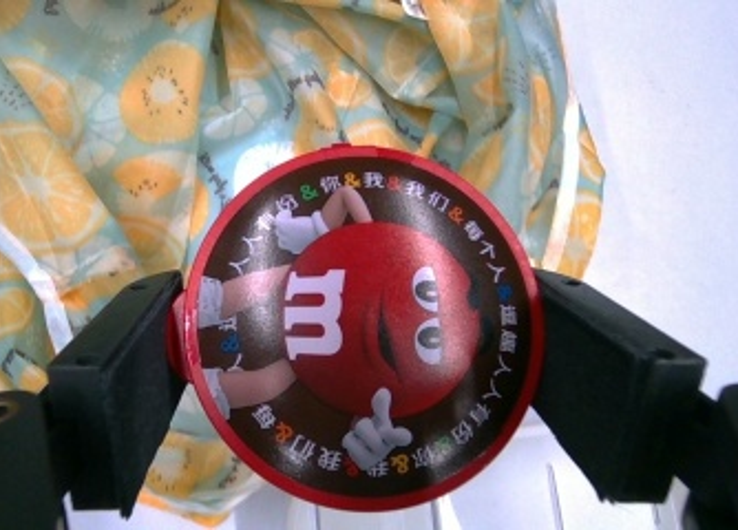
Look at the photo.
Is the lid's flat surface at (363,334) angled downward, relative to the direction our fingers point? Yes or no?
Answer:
No
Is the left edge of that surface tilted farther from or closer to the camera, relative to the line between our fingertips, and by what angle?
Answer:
2 degrees closer
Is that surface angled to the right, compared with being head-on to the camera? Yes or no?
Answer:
Yes
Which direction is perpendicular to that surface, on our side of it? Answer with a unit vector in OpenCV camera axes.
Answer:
x=0.16, y=-0.05, z=-0.99
